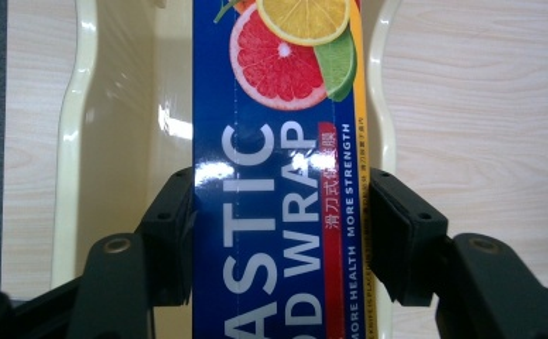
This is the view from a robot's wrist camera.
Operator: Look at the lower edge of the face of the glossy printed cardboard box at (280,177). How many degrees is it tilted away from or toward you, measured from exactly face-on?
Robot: 6 degrees toward
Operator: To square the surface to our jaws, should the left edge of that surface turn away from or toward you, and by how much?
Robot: turn it 2 degrees away from me
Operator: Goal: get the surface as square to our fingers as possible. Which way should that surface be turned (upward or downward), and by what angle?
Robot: turn it 25 degrees down
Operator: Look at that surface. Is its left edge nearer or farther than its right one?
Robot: nearer
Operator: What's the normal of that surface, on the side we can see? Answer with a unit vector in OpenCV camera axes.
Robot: x=0.12, y=-0.12, z=-0.99
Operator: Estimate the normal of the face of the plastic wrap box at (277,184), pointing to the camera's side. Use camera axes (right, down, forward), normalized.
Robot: x=0.12, y=-0.12, z=-0.99
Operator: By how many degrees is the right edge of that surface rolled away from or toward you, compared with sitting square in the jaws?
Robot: 2 degrees away
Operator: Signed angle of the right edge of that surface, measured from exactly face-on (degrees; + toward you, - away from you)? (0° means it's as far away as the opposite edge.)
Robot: -7
